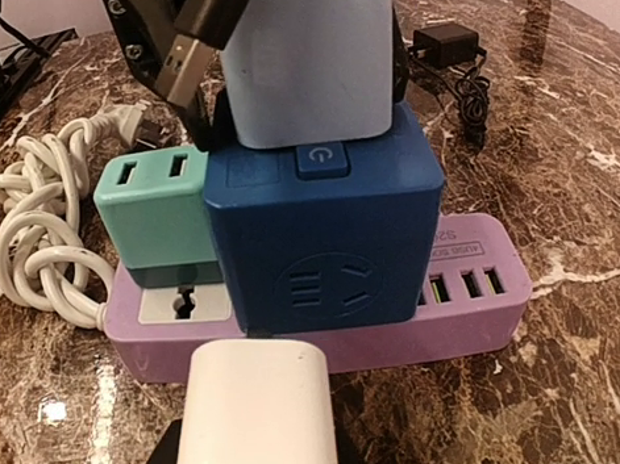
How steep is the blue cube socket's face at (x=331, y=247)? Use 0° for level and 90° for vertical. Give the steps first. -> Normal (right, down, forward): [0.08, 0.71, -0.70]
Up: [-0.04, -0.71, -0.71]
Result: 90°.
